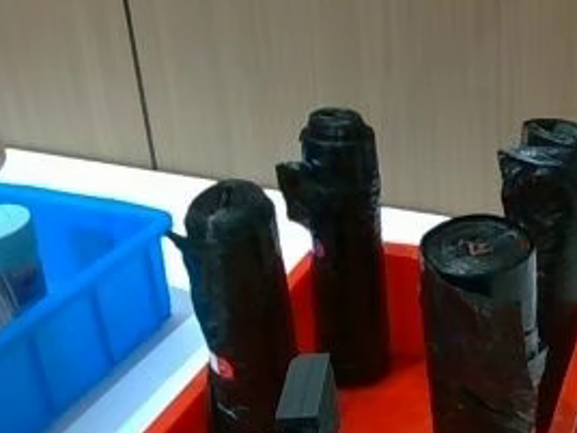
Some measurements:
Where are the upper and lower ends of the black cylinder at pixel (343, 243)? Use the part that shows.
(327, 108) and (361, 384)

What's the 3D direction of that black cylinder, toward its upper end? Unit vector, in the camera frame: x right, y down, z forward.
[-0.14, -0.88, -0.46]

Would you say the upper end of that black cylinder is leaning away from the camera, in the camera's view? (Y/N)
N

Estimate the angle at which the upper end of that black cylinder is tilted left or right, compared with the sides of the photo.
7 deg left

